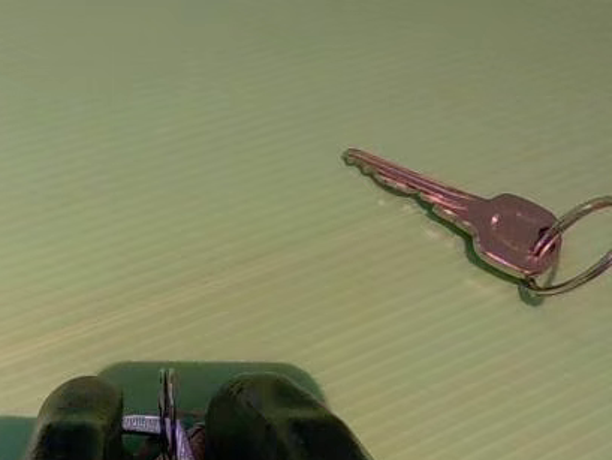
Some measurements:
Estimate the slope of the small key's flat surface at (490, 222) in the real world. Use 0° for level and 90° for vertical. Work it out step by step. Normal (right, down, forward): x=0.28, y=-0.65, z=-0.71
Up: x=0.28, y=-0.61, z=-0.74
Result: 3°
